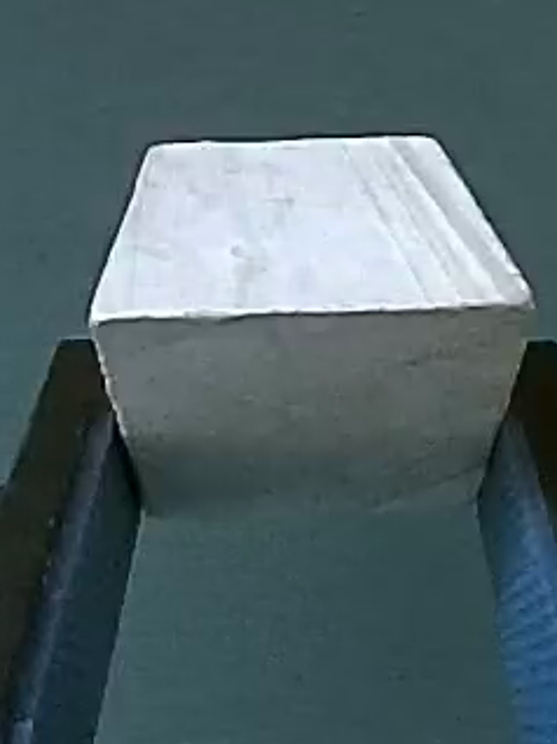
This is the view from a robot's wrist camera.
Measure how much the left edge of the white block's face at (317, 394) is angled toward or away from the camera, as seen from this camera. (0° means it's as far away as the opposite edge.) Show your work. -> Normal (right, down, forward): [0.03, 0.67, -0.74]
Result: 4 degrees toward
